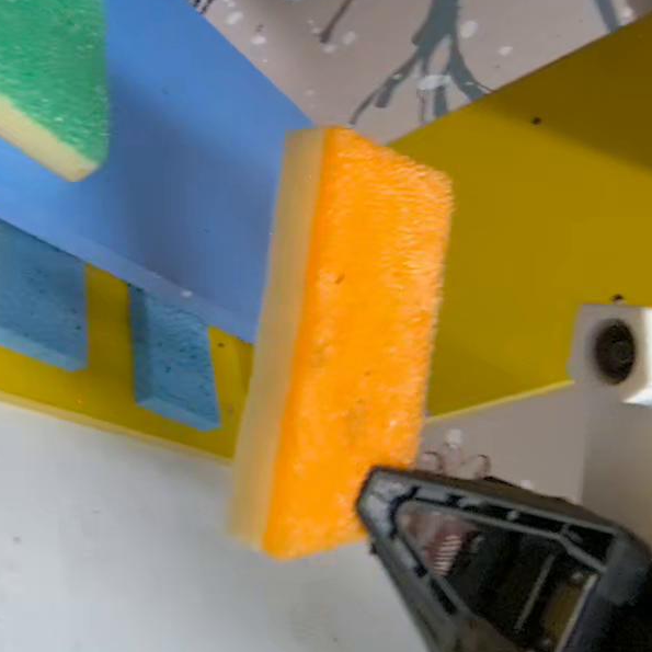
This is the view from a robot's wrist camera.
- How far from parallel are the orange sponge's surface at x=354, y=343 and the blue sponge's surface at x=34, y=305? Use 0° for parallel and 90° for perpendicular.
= 32 degrees
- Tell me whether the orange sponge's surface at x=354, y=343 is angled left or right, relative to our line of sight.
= right
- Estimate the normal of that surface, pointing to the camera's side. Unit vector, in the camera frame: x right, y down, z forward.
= (0.78, 0.14, -0.61)
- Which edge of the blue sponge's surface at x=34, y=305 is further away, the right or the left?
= right
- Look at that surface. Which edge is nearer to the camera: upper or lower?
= lower
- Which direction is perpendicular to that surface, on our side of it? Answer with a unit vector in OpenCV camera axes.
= (0.87, -0.34, -0.35)
